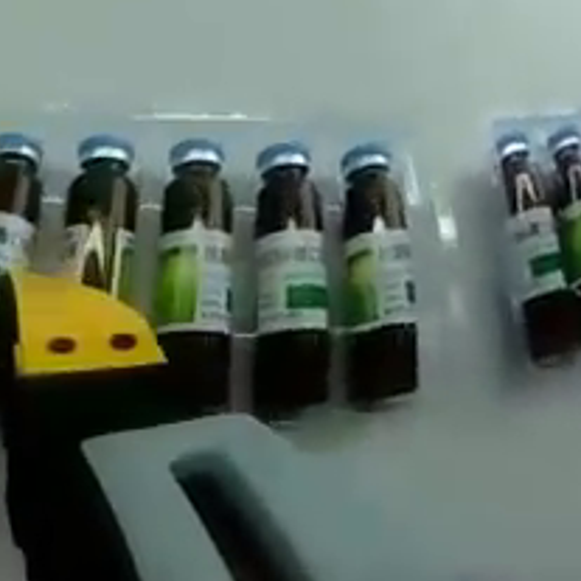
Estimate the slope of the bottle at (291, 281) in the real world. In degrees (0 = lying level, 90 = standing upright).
0°
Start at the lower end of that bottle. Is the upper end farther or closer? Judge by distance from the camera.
farther
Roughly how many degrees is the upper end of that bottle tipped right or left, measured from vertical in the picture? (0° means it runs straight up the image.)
1° left
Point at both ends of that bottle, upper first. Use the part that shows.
(283, 144) and (288, 416)
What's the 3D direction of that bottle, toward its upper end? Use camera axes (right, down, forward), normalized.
x=-0.07, y=-0.97, z=0.23
